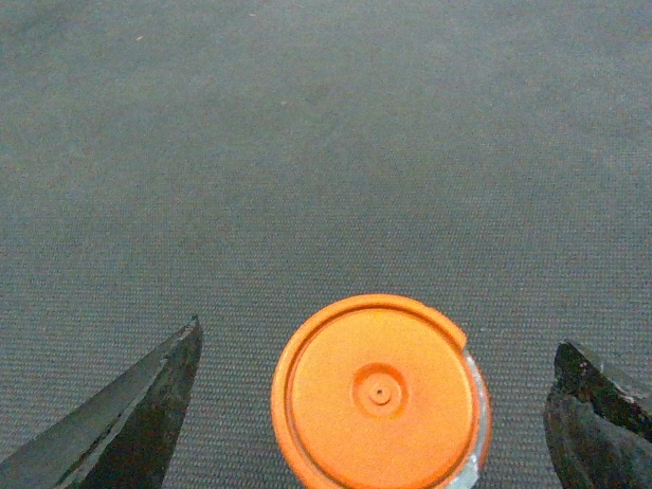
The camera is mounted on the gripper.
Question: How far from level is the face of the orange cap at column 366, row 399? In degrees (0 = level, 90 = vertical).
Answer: 12°

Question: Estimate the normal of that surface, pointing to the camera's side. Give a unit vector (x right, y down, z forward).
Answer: x=0.00, y=-0.47, z=-0.88

